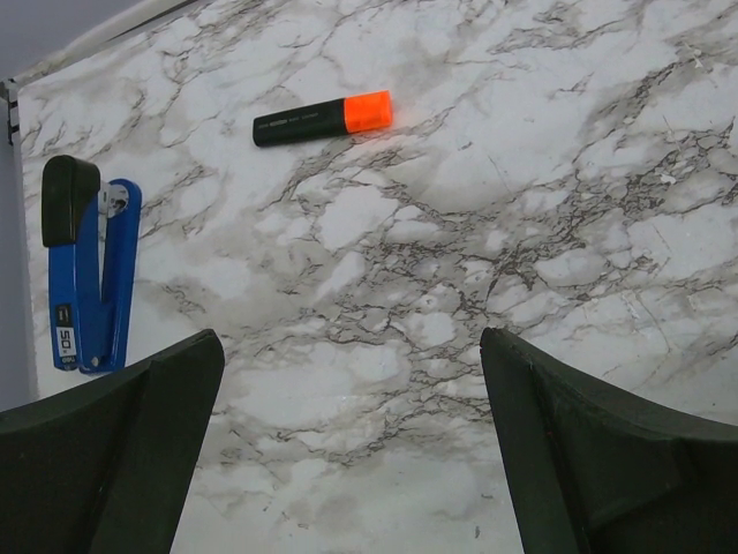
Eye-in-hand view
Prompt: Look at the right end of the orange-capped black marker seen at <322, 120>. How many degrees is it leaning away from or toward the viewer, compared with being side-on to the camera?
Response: toward by 17 degrees

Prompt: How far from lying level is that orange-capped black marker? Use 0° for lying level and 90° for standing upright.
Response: 3 degrees

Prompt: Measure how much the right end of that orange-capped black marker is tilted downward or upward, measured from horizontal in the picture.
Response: up by 11 degrees

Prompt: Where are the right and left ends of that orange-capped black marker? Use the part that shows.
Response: <391, 107> and <252, 133>

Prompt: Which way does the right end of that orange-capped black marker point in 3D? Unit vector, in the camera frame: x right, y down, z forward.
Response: x=0.97, y=-0.10, z=-0.24

